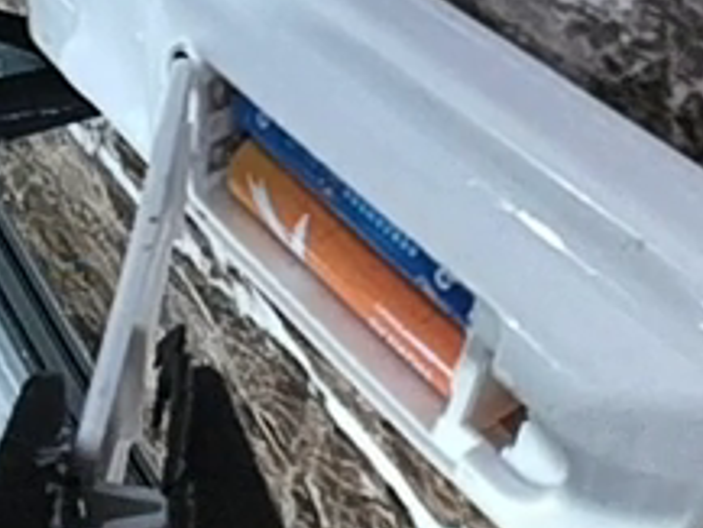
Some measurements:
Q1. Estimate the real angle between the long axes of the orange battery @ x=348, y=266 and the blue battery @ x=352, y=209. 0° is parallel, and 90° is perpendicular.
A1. 2 degrees

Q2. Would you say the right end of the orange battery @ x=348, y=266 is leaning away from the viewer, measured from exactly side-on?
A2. No

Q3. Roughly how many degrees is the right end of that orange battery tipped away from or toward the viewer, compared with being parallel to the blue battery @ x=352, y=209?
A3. 2 degrees toward

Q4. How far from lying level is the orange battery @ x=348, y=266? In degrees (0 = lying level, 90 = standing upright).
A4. 1 degree

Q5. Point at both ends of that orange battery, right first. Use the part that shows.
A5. x=467, y=373 and x=231, y=157

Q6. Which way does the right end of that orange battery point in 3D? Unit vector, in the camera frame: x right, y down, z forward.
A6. [0.65, 0.60, -0.47]

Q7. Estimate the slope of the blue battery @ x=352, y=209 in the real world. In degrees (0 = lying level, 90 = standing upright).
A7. 1 degree

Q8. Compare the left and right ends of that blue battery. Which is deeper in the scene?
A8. Left

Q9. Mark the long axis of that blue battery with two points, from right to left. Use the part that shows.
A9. x=474, y=315 and x=232, y=101

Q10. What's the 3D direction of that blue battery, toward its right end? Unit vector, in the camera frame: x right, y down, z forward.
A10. [0.66, 0.61, -0.44]

